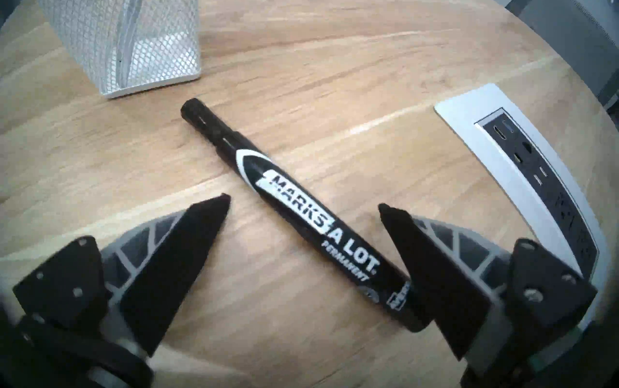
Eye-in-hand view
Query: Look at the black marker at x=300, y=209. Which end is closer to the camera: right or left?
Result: right
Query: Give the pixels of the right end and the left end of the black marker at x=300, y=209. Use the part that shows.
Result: x=431, y=320 and x=185, y=102
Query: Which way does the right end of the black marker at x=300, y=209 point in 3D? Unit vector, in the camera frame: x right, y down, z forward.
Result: (0.74, 0.63, -0.21)
